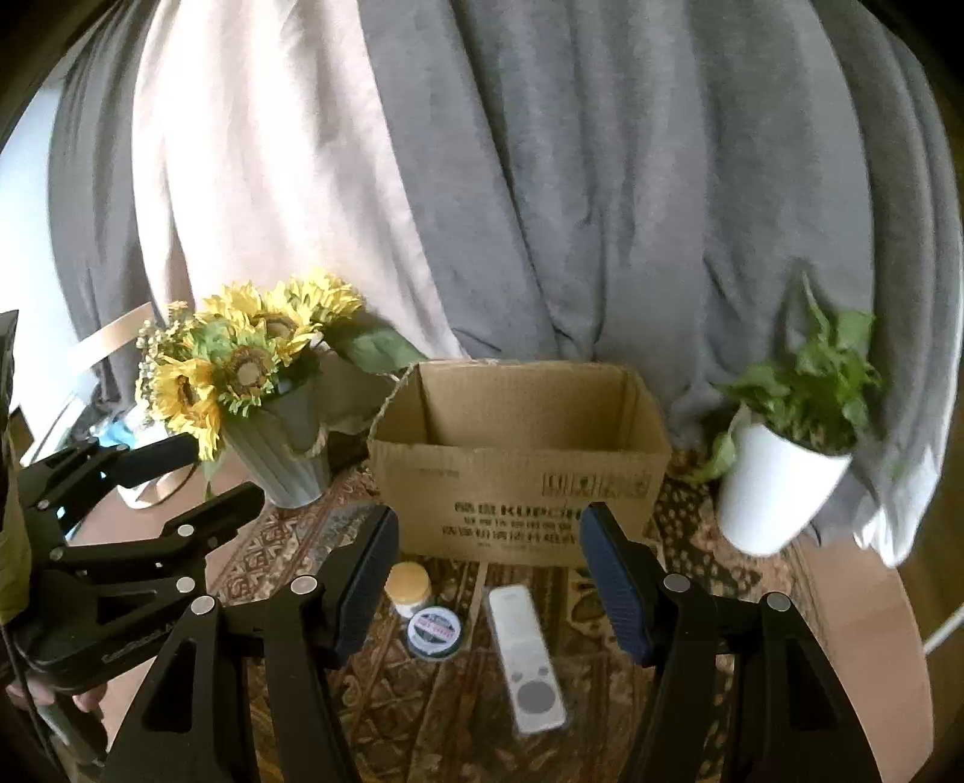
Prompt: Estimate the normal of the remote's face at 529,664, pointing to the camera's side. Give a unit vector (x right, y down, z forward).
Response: (-0.10, -0.85, -0.51)

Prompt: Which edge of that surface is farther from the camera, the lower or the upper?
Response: The upper edge.

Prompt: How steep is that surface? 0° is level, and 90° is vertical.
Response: 3 deg.

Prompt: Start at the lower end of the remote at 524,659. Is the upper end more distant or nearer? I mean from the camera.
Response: More distant.

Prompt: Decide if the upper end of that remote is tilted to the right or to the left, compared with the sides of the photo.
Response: To the left.

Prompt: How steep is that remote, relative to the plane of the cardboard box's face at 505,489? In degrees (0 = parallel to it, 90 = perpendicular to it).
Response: 70 deg.

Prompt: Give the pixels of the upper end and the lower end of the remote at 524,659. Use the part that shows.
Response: 503,586 and 547,730

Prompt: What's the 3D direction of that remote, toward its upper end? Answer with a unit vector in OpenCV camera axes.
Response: (-0.19, -0.48, 0.85)

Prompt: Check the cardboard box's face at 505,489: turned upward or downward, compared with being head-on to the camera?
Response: Downward.

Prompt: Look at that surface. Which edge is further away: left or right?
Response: The left edge.

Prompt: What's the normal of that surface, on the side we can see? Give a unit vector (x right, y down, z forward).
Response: (-0.15, 0.51, -0.85)

